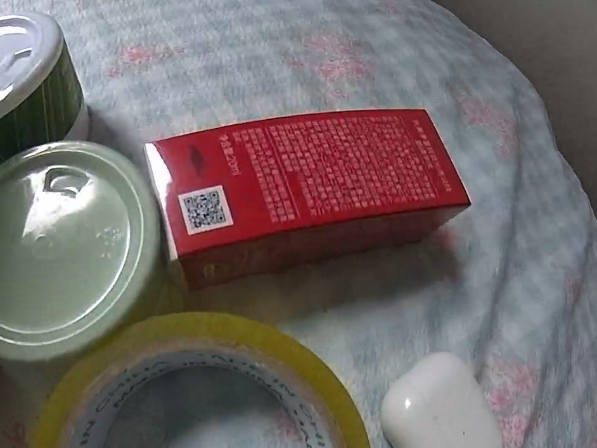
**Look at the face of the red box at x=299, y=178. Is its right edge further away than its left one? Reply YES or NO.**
YES

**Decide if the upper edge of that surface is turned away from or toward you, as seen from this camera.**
Away

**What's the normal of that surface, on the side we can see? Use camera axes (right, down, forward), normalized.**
x=0.23, y=-0.35, z=-0.91

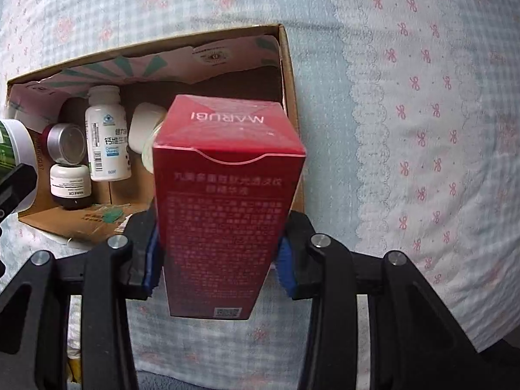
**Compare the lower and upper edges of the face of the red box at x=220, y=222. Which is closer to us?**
The upper edge

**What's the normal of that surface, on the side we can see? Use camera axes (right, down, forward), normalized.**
x=0.14, y=0.61, z=-0.78

